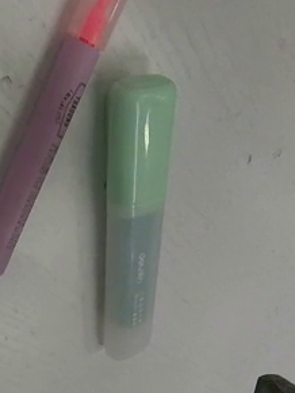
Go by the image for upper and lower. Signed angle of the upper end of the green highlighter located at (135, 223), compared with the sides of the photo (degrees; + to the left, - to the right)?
-5

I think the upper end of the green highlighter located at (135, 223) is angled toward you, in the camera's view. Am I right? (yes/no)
Yes.

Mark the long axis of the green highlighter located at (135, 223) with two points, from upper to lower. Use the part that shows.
(147, 75) and (123, 359)

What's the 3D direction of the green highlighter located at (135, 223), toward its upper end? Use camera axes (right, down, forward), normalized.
(0.09, -0.90, -0.43)

